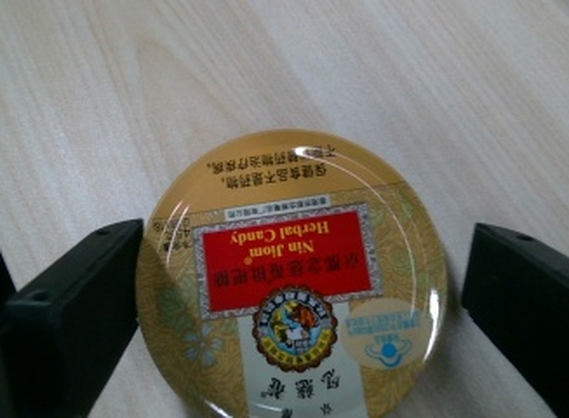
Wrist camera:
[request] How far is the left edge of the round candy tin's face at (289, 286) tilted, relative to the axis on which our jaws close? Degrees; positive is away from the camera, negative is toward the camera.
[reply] 3
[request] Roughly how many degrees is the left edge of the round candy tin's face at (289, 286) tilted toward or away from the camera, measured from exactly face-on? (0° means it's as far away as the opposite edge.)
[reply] 0°
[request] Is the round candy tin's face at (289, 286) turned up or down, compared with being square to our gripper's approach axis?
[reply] Up
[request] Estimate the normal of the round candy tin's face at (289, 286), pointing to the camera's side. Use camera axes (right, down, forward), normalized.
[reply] x=-0.01, y=-0.20, z=-0.98
